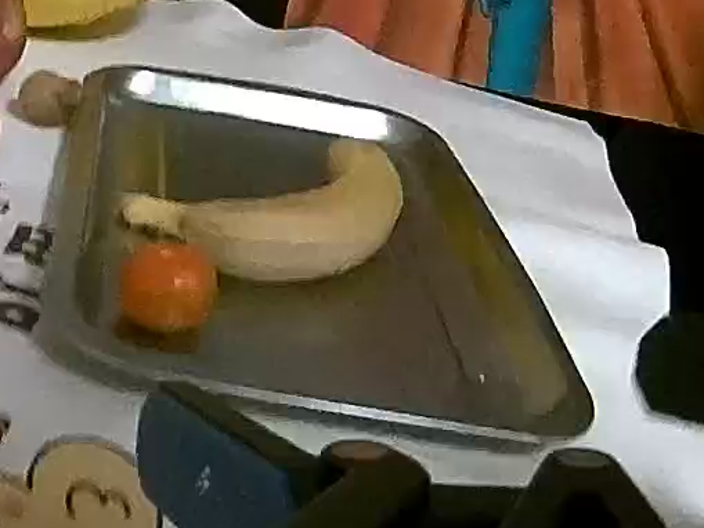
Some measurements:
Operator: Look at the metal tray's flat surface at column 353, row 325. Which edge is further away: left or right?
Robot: right
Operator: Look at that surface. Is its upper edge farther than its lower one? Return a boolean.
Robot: true
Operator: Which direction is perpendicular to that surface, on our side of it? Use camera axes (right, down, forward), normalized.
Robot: [0.28, -0.86, -0.42]
